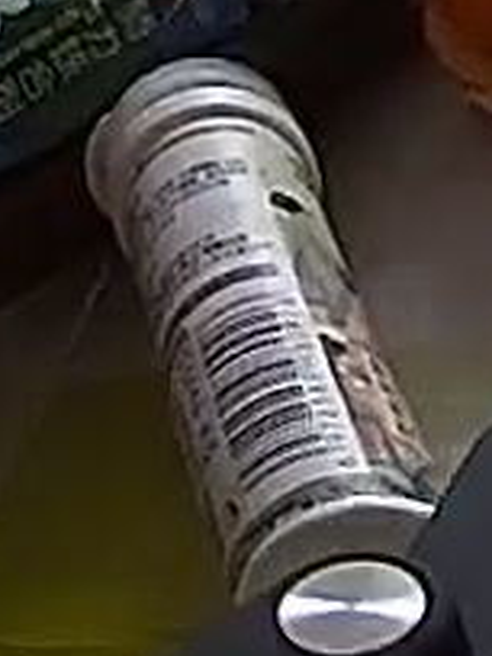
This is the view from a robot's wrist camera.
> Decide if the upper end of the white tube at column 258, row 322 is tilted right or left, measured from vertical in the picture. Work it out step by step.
Ends: upper column 176, row 64; lower column 352, row 575
Result: Left
